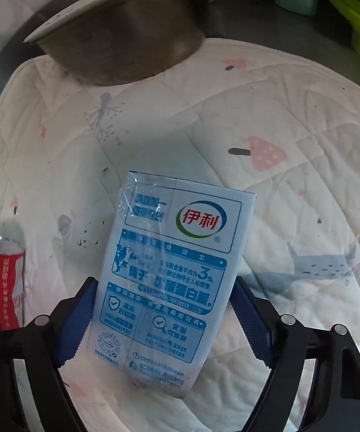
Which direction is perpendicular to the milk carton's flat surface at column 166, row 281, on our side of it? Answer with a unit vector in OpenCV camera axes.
x=-0.28, y=-0.18, z=-0.94

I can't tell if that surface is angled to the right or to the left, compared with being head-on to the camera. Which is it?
Left.

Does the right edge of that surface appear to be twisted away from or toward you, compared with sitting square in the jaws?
Toward.

